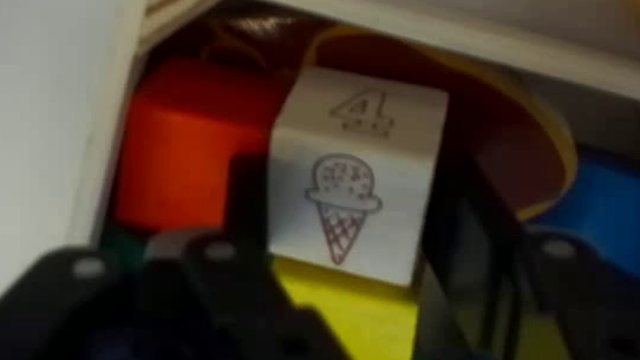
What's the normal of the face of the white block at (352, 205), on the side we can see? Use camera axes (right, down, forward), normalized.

[-0.09, 0.34, -0.94]

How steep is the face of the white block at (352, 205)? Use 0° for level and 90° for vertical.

11°

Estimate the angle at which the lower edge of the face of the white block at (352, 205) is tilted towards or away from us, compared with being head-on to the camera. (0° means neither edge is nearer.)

away from us by 21°

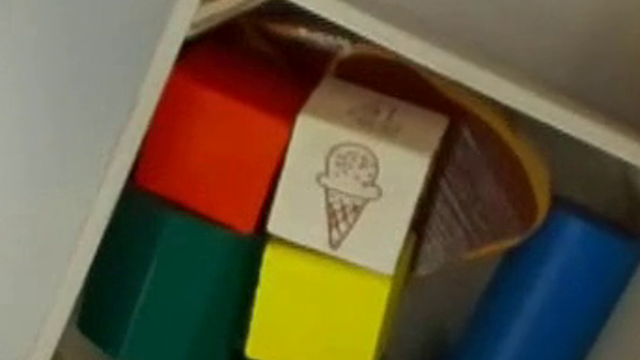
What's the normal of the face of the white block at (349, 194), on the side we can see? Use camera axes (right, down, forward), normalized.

[-0.07, 0.27, -0.96]

